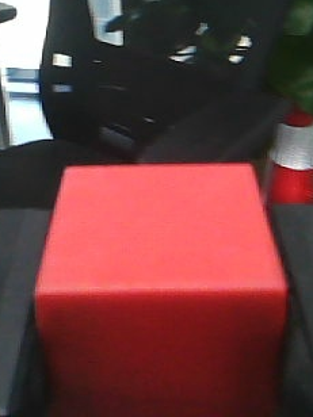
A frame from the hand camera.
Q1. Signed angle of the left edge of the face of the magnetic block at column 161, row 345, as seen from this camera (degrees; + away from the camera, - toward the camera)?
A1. -1

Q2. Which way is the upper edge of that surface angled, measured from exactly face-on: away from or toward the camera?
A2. toward

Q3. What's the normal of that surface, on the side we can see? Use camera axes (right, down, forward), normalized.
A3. (0.00, 0.56, -0.83)

